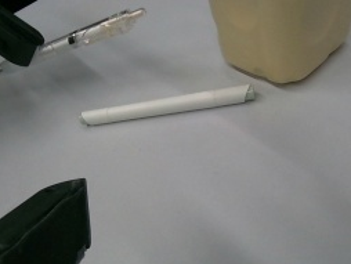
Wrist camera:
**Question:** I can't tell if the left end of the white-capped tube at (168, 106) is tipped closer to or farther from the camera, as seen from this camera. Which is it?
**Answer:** Farther from the camera

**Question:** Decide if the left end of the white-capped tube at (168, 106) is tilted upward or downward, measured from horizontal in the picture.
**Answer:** Downward

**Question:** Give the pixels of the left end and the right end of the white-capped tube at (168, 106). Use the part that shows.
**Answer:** (80, 120) and (253, 92)

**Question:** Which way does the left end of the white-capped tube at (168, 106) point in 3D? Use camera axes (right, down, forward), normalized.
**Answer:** (-0.94, 0.13, 0.33)

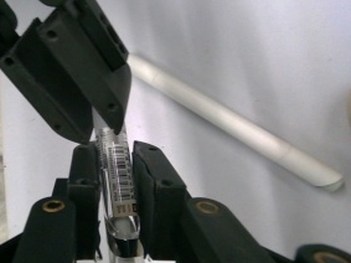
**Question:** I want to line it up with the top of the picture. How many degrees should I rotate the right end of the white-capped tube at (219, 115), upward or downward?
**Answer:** Turn it 31° upward

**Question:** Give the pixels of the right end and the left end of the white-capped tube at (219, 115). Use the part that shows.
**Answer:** (339, 186) and (127, 59)

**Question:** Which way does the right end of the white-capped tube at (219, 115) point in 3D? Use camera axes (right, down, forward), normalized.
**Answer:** (0.81, 0.57, -0.15)

